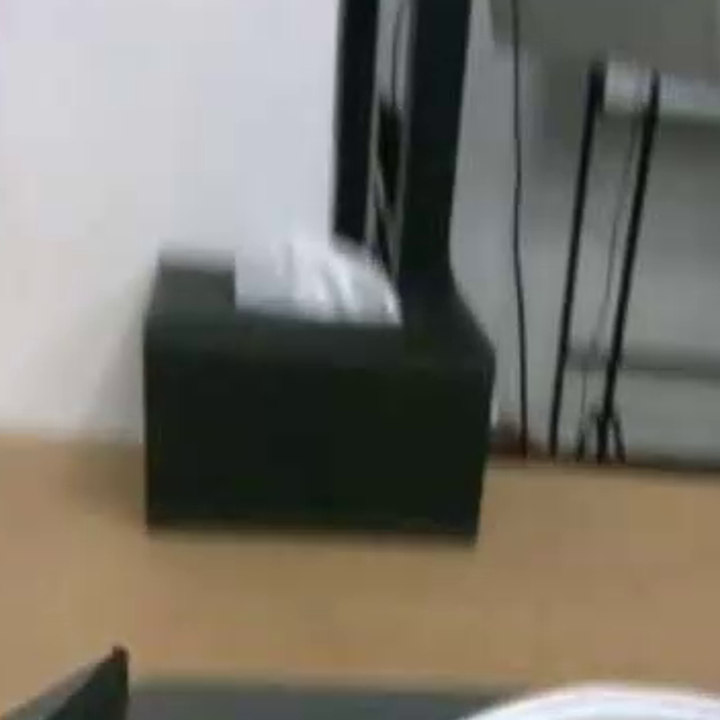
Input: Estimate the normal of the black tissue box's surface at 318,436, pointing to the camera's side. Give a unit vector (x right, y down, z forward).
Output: [0.12, 0.29, -0.95]
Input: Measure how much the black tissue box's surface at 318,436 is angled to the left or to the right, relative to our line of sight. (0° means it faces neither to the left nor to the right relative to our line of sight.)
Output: Right by 5 deg
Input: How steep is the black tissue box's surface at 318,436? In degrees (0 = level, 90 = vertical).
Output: 90 deg
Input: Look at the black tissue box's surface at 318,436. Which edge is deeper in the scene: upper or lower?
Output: Lower
